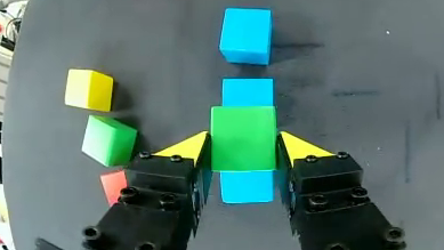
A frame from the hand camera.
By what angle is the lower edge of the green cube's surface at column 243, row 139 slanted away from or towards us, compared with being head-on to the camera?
towards by 1 deg

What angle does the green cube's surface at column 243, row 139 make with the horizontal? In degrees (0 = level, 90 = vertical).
7 deg

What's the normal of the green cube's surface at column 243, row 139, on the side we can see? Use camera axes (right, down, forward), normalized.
x=-0.12, y=-0.07, z=-0.99

